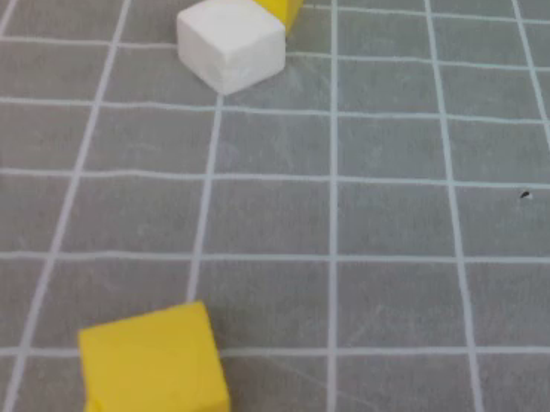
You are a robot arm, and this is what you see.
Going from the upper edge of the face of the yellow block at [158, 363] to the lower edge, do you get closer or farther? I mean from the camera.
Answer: closer
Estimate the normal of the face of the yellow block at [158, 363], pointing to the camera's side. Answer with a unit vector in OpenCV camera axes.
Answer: (0.04, -0.65, -0.76)
